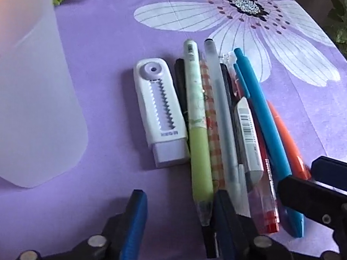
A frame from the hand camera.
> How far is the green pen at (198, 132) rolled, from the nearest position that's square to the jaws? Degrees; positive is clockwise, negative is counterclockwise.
-4
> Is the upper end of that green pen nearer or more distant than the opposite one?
more distant
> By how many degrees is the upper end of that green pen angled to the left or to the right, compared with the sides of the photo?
to the left by 5°
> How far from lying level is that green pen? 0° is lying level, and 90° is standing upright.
0°
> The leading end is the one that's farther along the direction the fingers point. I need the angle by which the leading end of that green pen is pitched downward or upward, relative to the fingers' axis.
upward by 50°
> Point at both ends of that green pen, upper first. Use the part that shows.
(188, 39) and (205, 226)
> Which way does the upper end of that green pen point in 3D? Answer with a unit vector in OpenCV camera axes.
x=-0.04, y=-0.89, z=0.45
